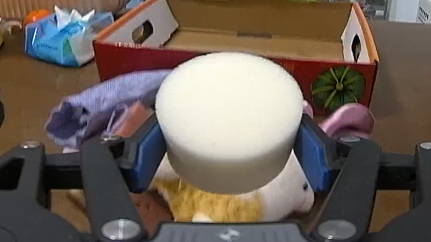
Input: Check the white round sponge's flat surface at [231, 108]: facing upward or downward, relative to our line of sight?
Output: upward
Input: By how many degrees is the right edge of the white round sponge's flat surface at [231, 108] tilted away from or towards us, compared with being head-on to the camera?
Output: away from us by 2°
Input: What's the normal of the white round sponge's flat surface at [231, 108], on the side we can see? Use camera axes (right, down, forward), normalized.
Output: (0.00, -0.60, -0.80)
